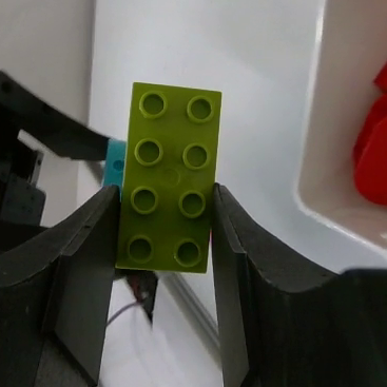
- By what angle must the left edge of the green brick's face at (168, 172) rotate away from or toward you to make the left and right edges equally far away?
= turn it away from me by 2 degrees
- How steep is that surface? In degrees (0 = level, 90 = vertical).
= 64 degrees
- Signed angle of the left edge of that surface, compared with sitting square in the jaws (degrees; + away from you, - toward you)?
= -4
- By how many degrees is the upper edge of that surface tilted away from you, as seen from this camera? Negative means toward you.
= 3
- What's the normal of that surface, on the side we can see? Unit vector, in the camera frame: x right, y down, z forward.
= [0.09, -0.01, -1.00]
